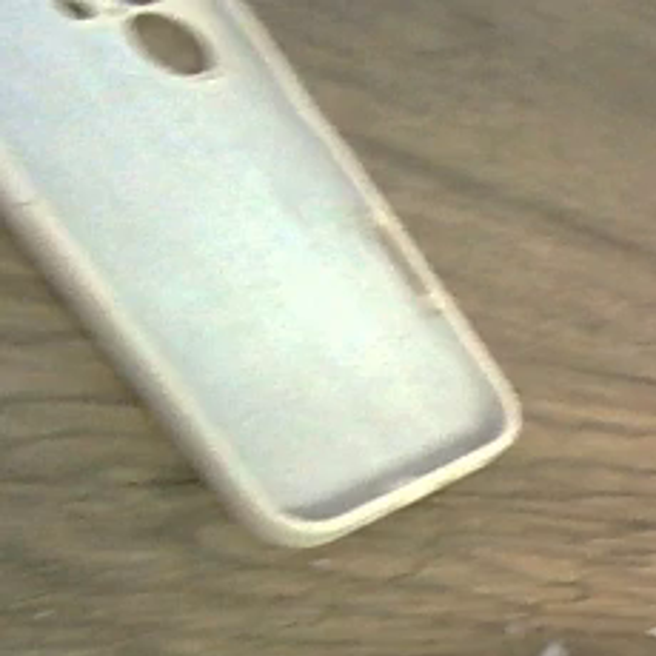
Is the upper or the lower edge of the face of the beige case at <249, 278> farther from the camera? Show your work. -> Normal (right, down, forward): x=0.33, y=-0.49, z=-0.81
Result: the upper edge
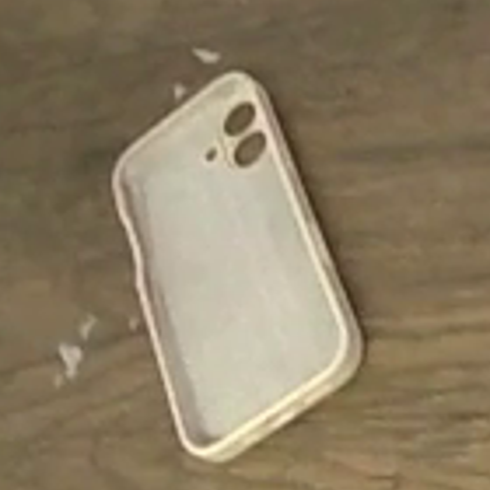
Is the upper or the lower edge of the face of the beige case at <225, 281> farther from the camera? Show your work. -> Normal (right, down, forward): x=-0.60, y=-0.38, z=-0.71
Result: the upper edge
